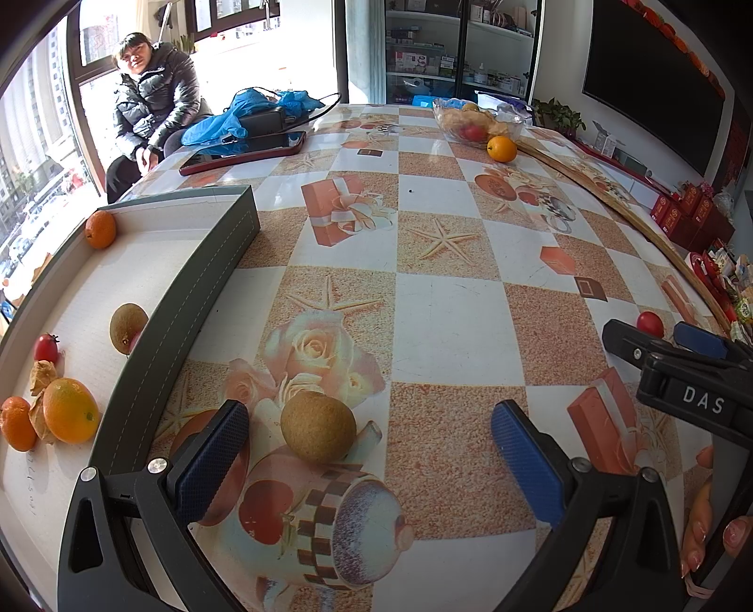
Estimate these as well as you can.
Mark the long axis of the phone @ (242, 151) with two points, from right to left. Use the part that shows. (306, 142) and (178, 167)
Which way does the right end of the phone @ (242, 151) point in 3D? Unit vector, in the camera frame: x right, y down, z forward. [1.00, -0.03, 0.06]
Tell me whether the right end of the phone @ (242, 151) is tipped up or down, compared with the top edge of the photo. Up.
